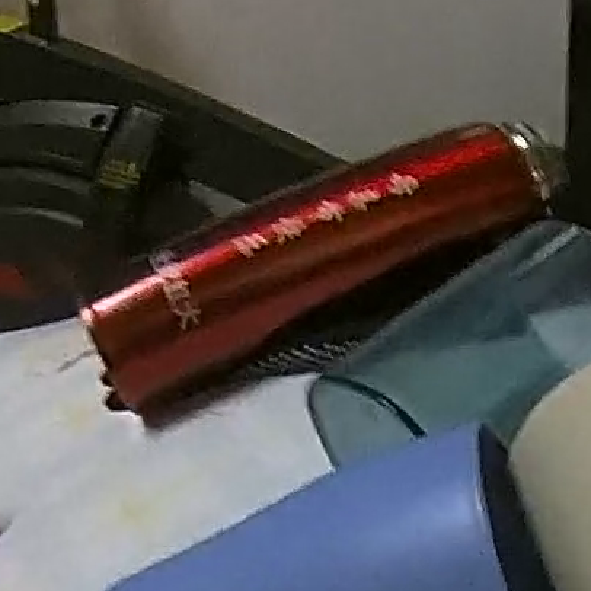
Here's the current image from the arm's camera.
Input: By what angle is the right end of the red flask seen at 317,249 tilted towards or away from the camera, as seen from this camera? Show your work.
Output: Ends: right 548,142; left 97,376
Axis, left to right (right, down, forward): (0.87, -0.48, 0.09)
Result: 8 degrees away from the camera
